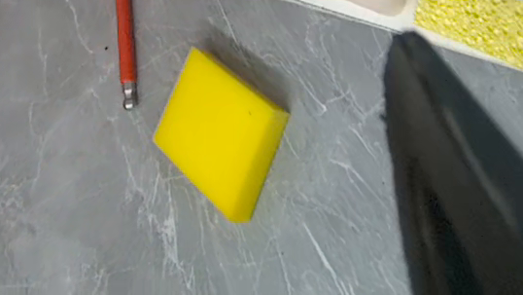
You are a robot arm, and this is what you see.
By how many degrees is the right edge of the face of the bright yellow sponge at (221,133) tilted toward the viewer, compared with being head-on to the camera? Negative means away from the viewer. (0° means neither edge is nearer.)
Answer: 32
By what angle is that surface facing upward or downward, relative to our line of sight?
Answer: up by 4 degrees
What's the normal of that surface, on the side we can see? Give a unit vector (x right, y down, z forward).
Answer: [-0.48, -0.04, -0.88]
